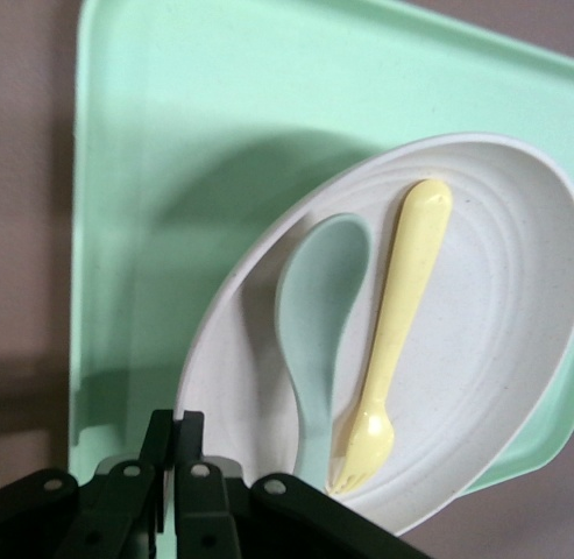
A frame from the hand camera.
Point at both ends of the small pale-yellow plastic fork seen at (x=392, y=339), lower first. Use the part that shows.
(x=352, y=501) and (x=430, y=179)
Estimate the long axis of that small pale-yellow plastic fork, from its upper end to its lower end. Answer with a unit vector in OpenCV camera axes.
x=-0.14, y=0.94, z=0.30
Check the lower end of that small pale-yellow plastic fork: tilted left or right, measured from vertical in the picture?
Left.
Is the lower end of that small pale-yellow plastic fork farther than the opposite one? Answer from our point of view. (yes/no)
Yes.
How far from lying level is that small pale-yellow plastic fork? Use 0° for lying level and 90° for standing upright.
3°.
